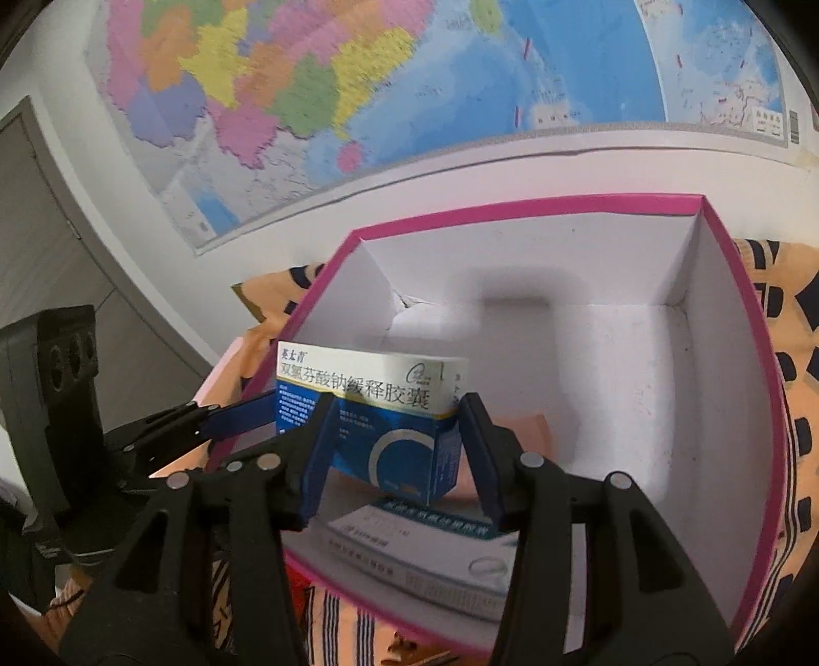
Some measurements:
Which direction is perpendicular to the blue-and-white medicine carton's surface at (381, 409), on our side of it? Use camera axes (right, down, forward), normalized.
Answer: x=-0.53, y=-0.10, z=-0.84
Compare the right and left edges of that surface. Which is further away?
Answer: Left
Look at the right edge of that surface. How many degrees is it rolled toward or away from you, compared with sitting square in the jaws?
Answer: 34° toward
